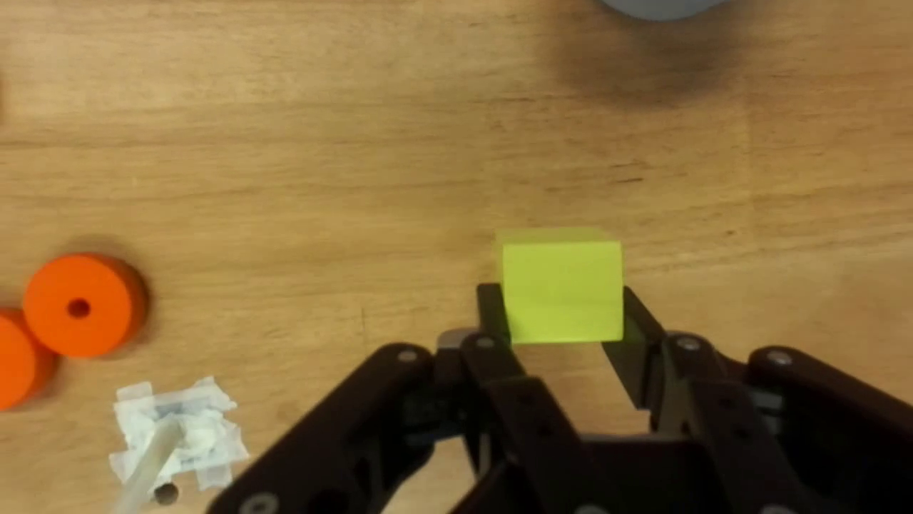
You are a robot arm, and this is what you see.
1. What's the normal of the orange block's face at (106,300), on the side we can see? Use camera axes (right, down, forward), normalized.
[0.10, 0.12, -0.99]
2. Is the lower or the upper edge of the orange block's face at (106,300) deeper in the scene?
lower
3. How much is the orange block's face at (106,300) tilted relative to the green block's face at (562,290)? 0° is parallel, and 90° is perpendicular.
8 degrees
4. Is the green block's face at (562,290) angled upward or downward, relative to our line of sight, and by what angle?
4 degrees down
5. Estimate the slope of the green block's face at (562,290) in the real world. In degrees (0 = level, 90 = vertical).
6 degrees
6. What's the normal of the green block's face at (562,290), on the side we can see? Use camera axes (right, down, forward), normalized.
[0.04, 0.00, -1.00]
